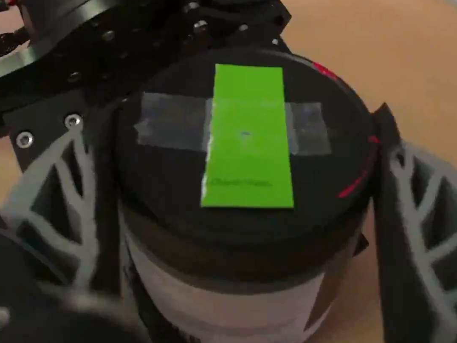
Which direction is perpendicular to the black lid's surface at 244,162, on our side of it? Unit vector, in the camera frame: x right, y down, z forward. [0.03, -0.55, -0.84]
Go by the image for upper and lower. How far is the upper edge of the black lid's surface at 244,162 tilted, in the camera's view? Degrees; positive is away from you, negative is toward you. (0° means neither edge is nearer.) 35
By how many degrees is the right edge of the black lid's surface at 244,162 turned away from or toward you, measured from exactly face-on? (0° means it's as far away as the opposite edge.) Away by 4 degrees
